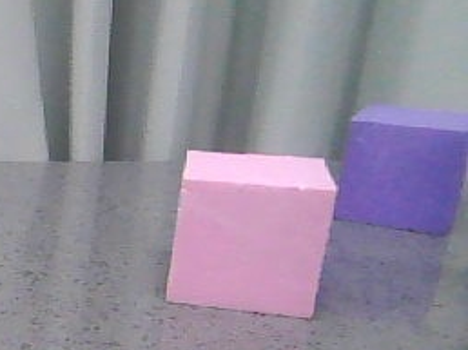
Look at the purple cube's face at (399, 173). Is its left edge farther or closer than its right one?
farther
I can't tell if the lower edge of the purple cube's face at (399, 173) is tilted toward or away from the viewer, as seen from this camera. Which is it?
away
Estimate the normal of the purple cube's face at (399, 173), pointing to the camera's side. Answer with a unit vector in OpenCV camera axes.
[-0.30, 0.20, -0.93]
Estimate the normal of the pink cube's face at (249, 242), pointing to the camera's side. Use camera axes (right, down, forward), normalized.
[0.00, 0.24, -0.97]
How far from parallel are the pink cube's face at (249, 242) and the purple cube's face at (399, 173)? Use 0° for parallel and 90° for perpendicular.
17°
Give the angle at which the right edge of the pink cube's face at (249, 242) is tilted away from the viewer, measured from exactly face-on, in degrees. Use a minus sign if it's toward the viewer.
1
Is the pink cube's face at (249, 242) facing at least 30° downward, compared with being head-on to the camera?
no
